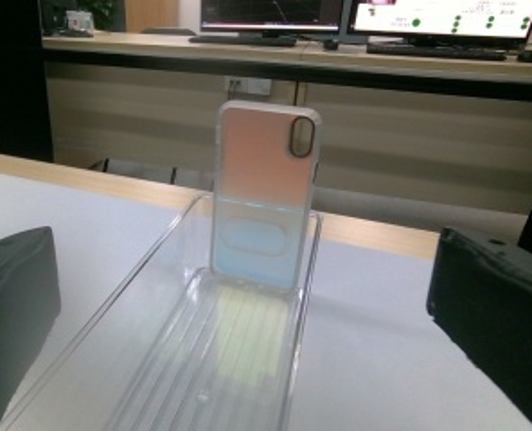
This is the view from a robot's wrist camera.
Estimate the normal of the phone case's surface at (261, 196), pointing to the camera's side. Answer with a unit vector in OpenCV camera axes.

x=-0.19, y=0.45, z=-0.87

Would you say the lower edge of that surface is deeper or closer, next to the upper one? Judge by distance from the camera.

deeper

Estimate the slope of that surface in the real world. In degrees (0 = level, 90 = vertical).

87°

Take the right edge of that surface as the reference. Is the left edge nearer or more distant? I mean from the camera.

more distant

